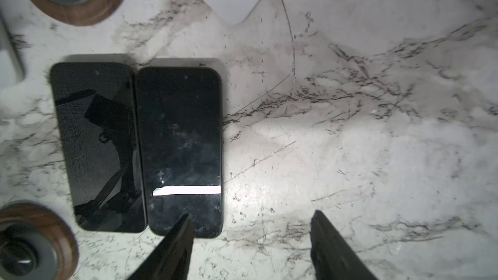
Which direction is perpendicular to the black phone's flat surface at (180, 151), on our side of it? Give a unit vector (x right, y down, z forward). (-0.03, 0.26, -0.96)
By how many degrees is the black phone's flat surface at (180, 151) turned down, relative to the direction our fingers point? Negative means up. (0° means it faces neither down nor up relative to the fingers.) -16
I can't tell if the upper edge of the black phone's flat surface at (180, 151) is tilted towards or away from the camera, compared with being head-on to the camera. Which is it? towards the camera
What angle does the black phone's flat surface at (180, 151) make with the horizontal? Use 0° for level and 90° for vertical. 1°
